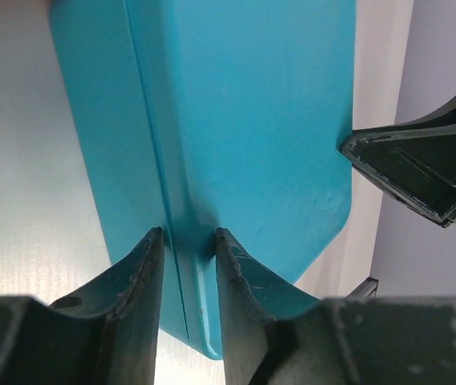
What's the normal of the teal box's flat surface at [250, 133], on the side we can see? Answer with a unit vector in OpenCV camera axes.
[0.81, 0.17, -0.57]
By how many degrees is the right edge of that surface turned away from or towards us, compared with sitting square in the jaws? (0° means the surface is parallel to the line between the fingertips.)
away by 48°
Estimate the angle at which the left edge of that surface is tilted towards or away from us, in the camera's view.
towards by 58°
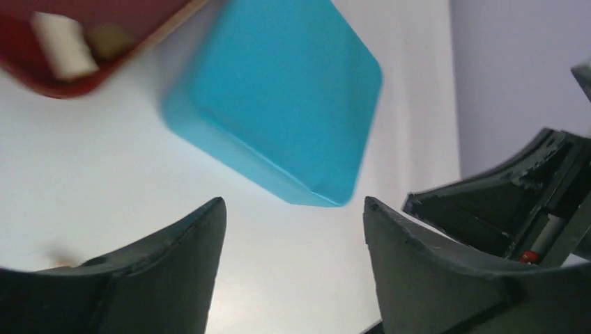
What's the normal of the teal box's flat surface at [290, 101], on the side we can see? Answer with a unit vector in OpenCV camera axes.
[0.65, -0.05, -0.75]
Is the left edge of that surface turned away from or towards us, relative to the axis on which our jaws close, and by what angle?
towards by 41°
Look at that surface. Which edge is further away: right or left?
right
